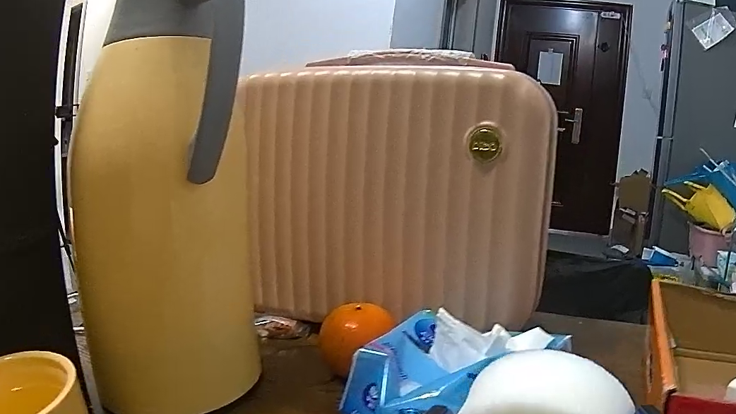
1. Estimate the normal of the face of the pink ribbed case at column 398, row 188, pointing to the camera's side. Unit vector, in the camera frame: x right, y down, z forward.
(-0.38, 0.14, -0.91)
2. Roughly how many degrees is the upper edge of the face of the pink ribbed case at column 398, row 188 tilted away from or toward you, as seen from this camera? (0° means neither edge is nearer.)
toward by 7°
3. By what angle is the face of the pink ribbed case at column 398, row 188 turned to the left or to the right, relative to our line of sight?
left by 20°
